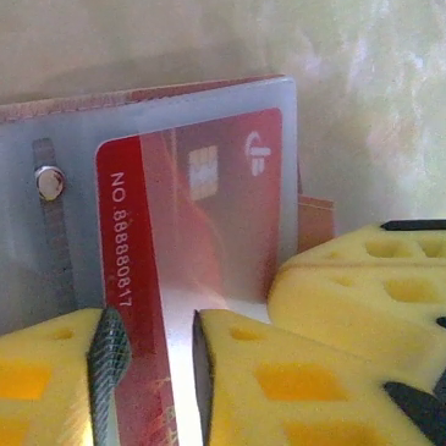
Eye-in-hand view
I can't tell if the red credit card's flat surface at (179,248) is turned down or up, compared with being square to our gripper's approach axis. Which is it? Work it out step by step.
Normal (right, down, forward): x=0.73, y=0.21, z=-0.65
Fingers: x=-0.11, y=-0.61, z=0.79
Result: Up.
